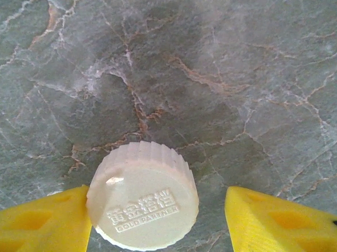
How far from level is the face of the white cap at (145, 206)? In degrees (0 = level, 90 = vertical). 1 deg.
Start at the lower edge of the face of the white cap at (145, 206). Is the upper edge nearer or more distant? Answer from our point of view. Nearer.
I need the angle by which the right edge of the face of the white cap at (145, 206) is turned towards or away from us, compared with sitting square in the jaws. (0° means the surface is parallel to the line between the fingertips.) 0 deg.
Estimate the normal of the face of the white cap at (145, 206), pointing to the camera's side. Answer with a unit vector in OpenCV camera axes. x=0.05, y=0.37, z=-0.93
